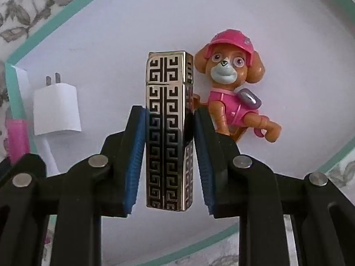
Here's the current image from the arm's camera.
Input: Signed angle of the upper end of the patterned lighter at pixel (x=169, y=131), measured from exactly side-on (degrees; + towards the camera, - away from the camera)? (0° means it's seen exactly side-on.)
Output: 7
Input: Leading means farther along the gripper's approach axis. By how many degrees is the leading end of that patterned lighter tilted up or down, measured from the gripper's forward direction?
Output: 62° up
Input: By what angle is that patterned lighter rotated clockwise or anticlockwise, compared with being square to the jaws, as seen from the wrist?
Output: 1° clockwise
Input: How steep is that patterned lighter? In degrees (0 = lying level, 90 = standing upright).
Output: 8°
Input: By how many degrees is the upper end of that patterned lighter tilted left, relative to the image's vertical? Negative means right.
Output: -1
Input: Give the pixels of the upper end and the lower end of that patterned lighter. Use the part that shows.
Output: (x=171, y=50) and (x=167, y=211)
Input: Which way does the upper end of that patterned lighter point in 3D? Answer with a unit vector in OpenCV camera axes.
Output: [0.02, -0.99, -0.11]
